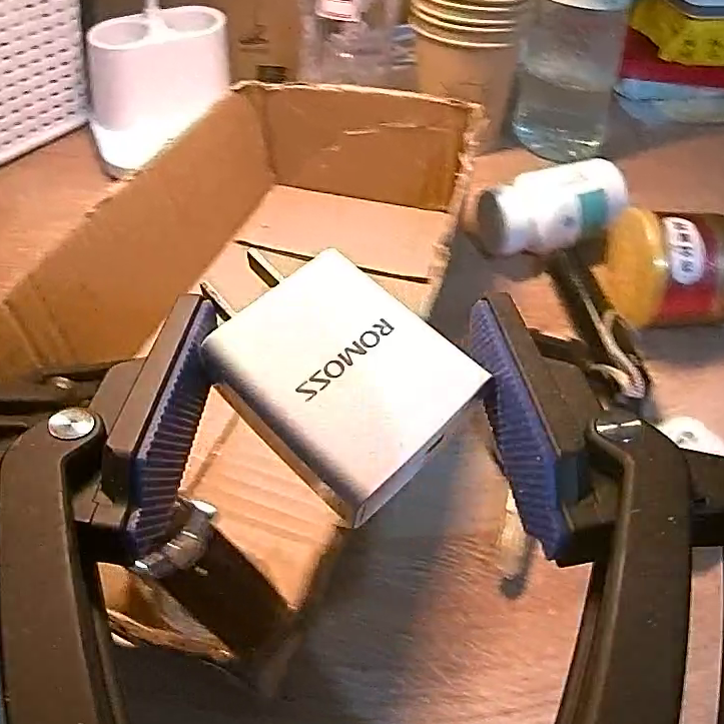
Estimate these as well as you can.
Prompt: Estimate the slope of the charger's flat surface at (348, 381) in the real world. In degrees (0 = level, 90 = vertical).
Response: 14°

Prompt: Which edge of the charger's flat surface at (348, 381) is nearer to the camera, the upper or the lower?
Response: the lower edge

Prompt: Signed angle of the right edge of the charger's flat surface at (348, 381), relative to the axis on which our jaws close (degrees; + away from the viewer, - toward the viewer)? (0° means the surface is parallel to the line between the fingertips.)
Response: 0

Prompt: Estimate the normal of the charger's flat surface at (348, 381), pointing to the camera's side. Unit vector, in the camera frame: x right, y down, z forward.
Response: [0.02, -0.40, -0.92]

